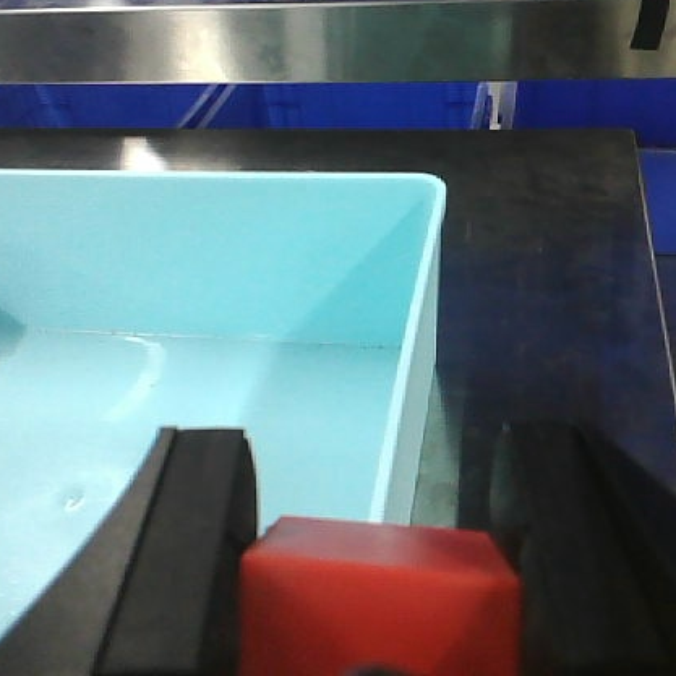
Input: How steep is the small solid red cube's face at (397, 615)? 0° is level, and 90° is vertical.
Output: 53°
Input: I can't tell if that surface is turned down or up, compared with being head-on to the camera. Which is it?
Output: down
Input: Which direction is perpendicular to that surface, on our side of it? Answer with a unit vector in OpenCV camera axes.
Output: (-0.14, 0.08, -0.99)
